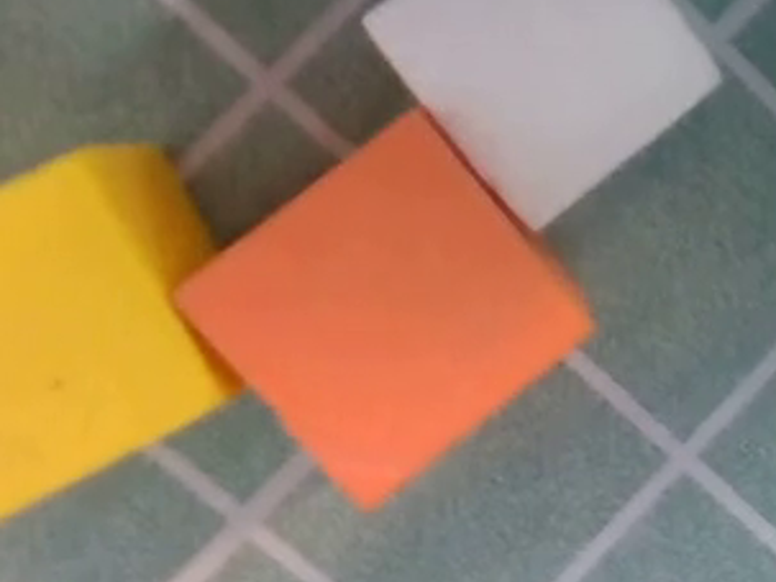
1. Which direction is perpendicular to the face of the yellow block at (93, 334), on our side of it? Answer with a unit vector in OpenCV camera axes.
[-0.14, 0.10, -0.98]
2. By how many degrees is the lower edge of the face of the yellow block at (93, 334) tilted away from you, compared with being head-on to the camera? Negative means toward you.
8
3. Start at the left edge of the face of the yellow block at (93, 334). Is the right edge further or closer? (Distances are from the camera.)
Closer
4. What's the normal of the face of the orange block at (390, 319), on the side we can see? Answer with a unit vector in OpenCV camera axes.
[-0.08, 0.09, -0.99]
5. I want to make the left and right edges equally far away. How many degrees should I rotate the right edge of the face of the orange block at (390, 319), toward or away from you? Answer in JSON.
{"turn": "away", "degrees": 5}
